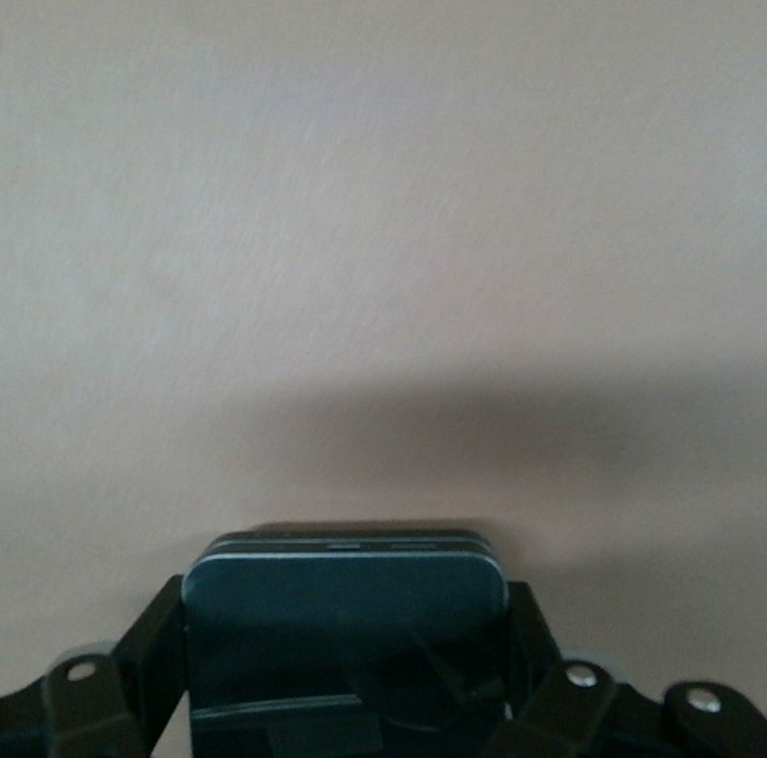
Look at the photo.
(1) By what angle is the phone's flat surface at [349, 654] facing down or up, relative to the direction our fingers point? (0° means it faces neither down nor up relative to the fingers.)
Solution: 3° up
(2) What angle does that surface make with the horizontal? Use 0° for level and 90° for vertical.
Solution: 0°
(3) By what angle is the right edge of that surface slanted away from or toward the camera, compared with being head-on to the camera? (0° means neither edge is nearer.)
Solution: 5° toward
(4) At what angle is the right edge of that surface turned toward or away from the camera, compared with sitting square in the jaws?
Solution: 1° toward
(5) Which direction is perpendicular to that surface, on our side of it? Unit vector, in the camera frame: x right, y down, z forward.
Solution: [-0.02, 0.06, -1.00]
